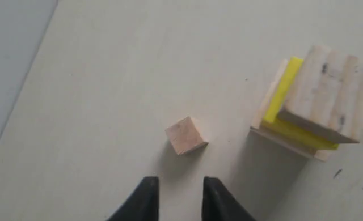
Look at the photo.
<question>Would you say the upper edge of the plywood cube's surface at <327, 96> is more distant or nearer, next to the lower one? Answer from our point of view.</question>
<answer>More distant</answer>
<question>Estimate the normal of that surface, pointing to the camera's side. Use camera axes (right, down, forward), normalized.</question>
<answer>(-0.22, -0.18, -0.96)</answer>
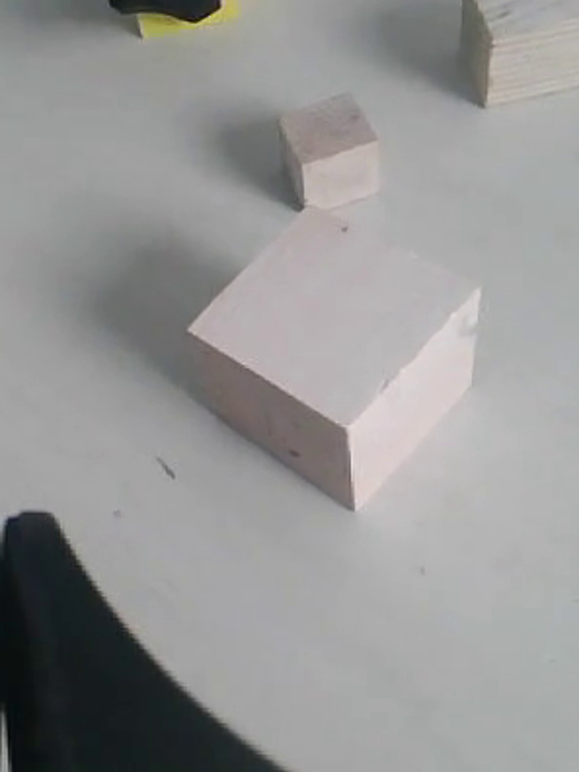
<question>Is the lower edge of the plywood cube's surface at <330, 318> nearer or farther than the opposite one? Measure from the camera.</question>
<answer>Nearer</answer>
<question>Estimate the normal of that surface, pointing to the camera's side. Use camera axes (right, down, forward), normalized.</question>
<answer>(-0.10, -0.48, -0.87)</answer>
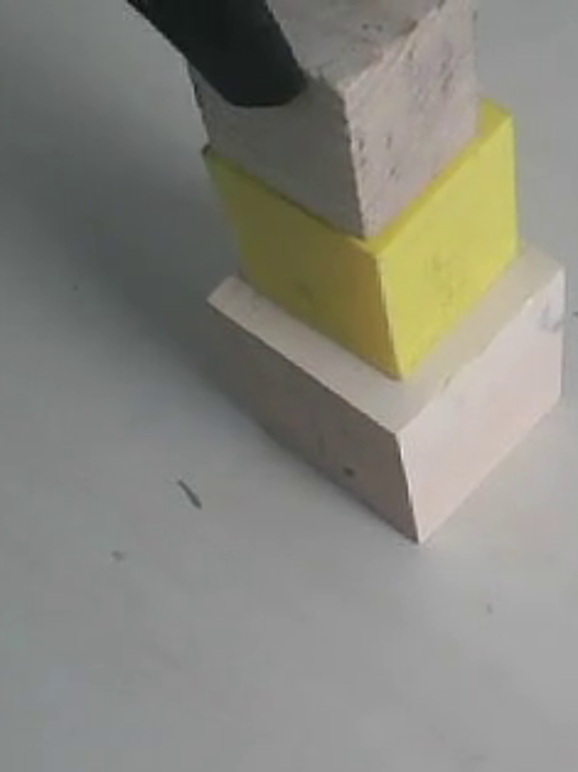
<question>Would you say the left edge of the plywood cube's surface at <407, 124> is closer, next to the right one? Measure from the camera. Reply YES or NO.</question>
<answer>YES</answer>
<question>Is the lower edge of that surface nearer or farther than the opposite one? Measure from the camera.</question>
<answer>Farther</answer>
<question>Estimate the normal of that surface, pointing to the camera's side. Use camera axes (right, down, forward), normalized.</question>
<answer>(0.72, 0.48, -0.50)</answer>
